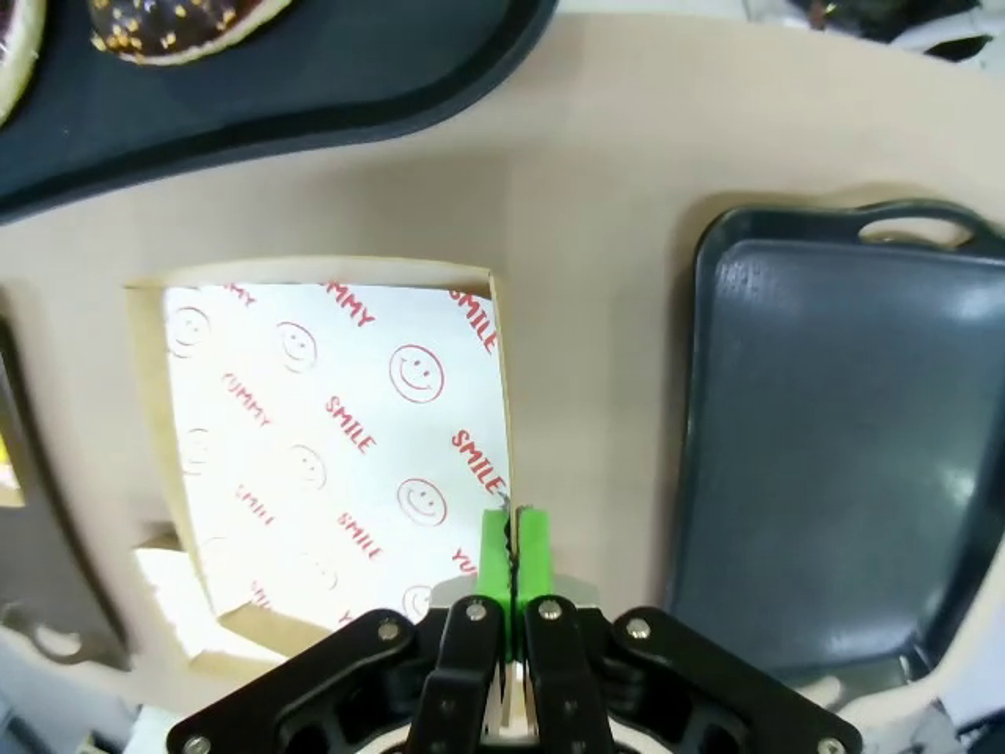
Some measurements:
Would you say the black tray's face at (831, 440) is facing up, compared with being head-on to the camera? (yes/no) no
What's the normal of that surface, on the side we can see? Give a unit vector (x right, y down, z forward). (-0.07, 0.35, -0.94)
